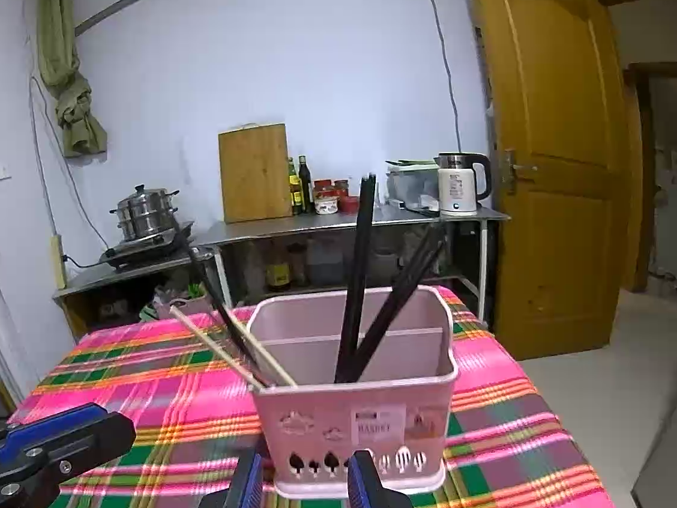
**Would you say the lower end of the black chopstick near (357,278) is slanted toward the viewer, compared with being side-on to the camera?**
No

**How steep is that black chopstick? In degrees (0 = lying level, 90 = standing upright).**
78 degrees

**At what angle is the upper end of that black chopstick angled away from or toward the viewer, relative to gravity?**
0 degrees

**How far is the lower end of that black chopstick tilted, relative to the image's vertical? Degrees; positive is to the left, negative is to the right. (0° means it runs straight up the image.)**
8

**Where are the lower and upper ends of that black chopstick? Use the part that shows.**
(342,383) and (370,173)

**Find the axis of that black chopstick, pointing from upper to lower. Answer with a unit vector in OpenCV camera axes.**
(-0.11, 0.95, 0.28)

